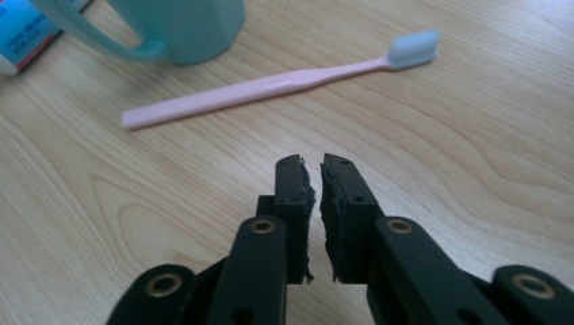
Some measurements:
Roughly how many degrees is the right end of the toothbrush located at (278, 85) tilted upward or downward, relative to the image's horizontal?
12° upward
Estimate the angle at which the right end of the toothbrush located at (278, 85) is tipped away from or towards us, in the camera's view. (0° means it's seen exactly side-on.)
0°
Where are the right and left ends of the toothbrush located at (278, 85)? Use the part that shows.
(440, 50) and (121, 120)
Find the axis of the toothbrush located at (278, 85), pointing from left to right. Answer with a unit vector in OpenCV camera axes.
x=0.98, y=-0.21, z=-0.03
